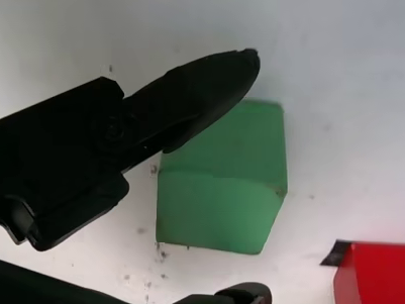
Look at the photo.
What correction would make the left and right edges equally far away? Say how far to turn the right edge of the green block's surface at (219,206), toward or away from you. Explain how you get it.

Normal (right, down, forward): (-0.06, 0.61, -0.79)
Result: Turn it 3° away from me.

